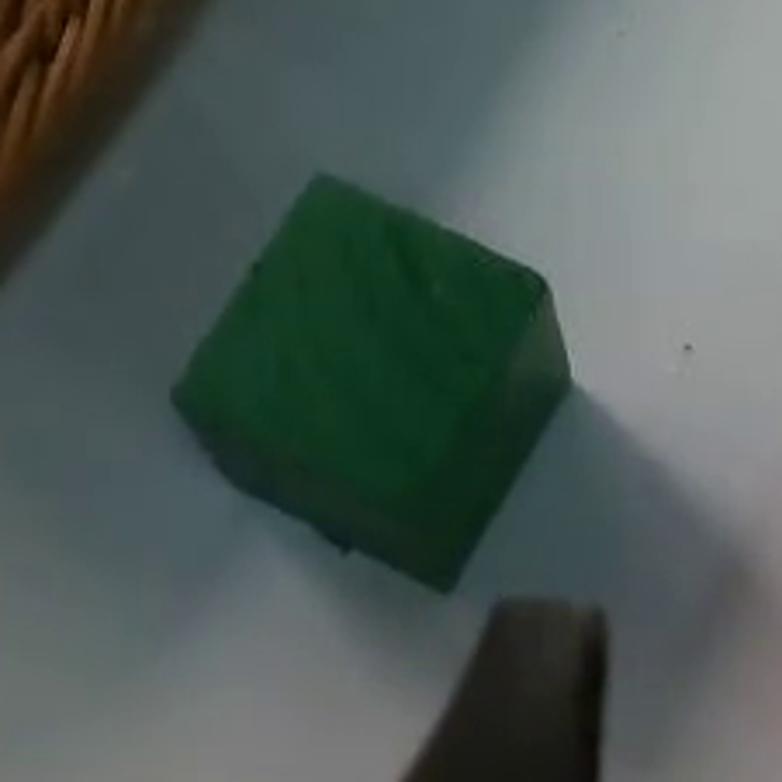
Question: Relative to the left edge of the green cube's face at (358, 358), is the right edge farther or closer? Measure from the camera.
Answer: closer

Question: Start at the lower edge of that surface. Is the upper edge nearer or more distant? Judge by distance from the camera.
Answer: more distant

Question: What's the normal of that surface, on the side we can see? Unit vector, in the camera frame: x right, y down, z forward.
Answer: (-0.14, -0.35, -0.93)

